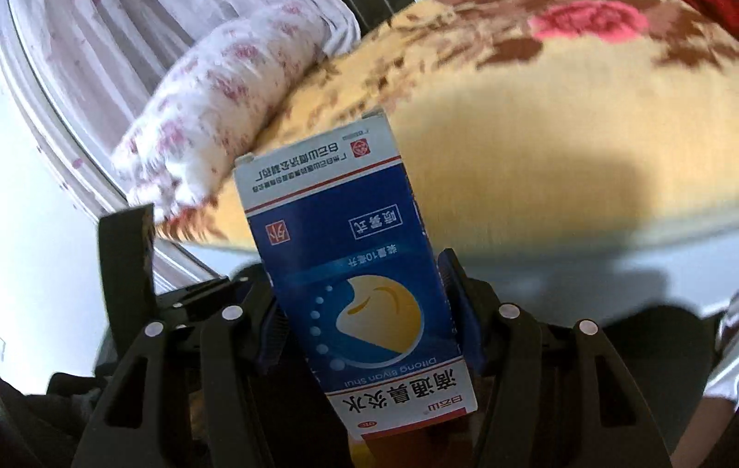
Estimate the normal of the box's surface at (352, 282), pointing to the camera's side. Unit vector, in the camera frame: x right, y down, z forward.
(0.01, 0.12, -0.99)

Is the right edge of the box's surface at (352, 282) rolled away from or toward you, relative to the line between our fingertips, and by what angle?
Away by 1 degree

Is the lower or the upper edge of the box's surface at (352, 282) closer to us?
Upper

